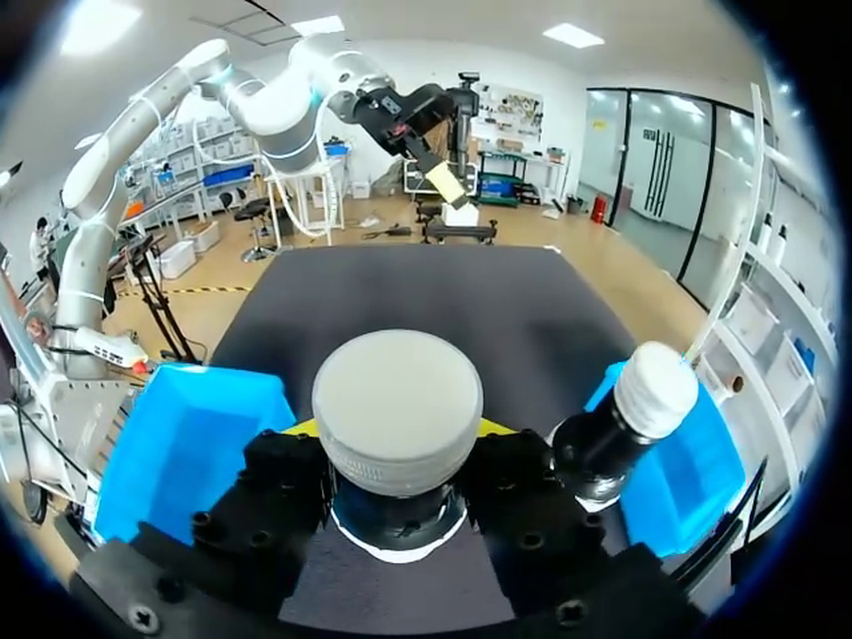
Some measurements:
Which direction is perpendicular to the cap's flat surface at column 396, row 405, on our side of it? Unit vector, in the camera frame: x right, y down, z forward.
x=0.05, y=-0.69, z=-0.72
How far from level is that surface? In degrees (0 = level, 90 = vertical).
8°
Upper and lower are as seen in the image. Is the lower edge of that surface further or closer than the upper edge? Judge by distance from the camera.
closer
